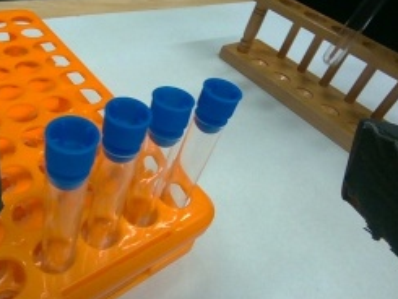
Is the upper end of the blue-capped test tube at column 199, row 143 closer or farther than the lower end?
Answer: closer
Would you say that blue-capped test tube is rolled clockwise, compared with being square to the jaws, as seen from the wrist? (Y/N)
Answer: Y
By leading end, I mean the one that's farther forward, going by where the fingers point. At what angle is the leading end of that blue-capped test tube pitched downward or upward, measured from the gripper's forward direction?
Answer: 69° downward
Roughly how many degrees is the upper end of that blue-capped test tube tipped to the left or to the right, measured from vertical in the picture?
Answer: 24° to the right
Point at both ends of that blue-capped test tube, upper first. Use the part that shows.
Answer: column 227, row 81 and column 171, row 204
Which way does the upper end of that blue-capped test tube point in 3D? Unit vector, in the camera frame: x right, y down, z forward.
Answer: (0.33, -0.71, -0.63)
